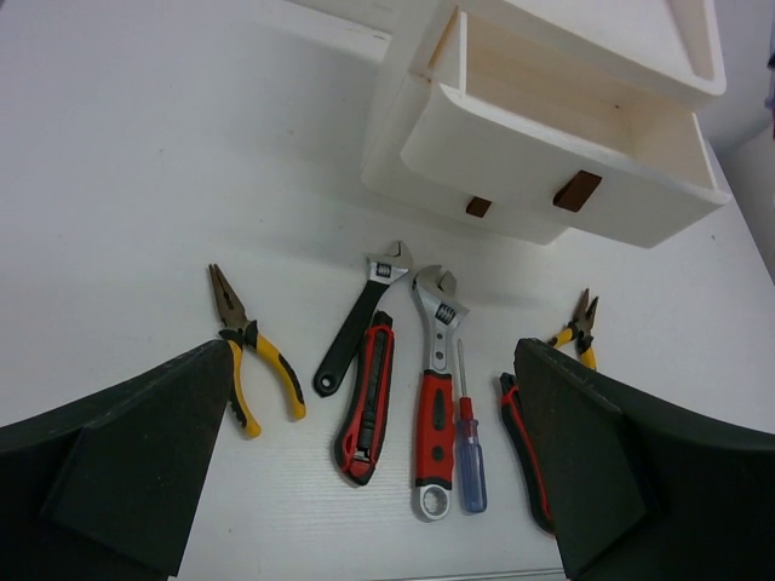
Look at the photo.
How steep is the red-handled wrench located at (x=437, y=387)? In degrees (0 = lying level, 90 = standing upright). 1°
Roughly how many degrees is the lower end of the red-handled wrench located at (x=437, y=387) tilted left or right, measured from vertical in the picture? left by 3°
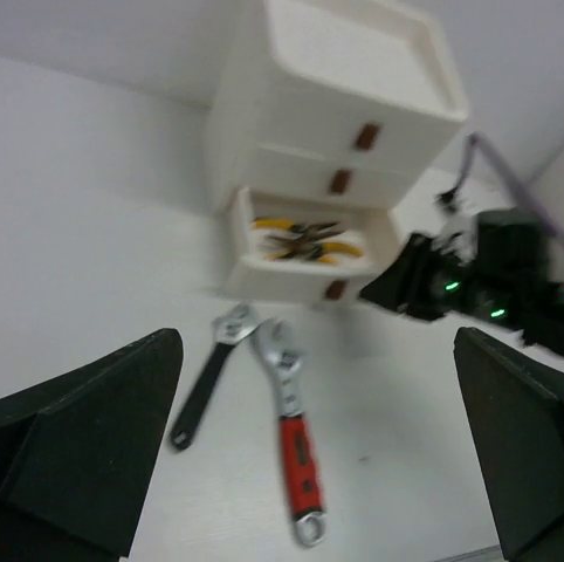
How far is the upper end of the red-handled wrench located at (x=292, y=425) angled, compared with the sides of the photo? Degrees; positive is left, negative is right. 10
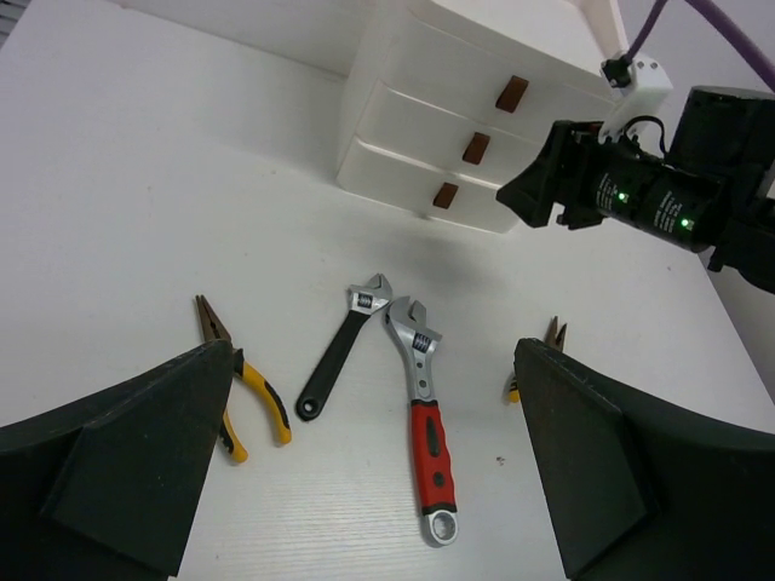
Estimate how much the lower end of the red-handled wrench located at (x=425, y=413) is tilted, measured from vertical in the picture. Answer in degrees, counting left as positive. -9
